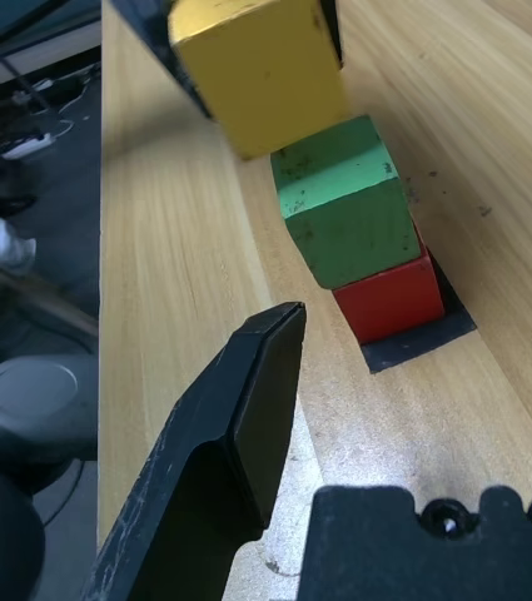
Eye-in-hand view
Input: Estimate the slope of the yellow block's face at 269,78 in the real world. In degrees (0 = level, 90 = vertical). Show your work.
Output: Normal (right, down, forward): (0.08, 0.69, -0.72)
Up: (-0.40, -0.58, -0.71)
Result: 86°
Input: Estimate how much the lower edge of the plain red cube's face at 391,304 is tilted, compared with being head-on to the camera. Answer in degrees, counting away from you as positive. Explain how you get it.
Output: Normal (right, down, forward): (0.07, 0.70, -0.71)
Result: 47
